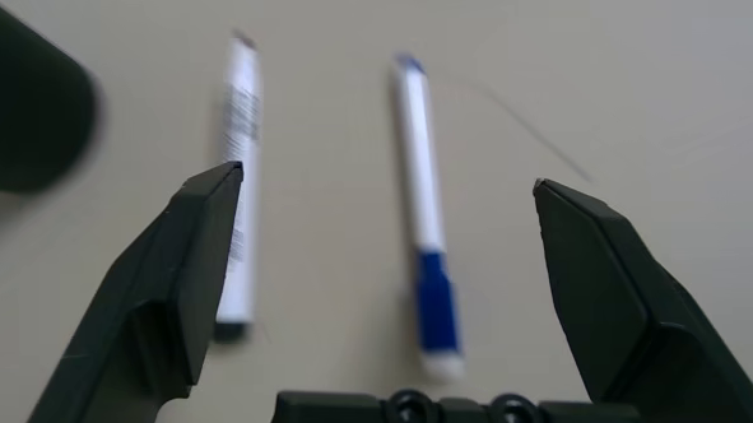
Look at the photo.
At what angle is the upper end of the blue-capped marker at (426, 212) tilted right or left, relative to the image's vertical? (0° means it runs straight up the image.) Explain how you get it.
Ends: upper (409, 54); lower (443, 380)
Result: 6 degrees left
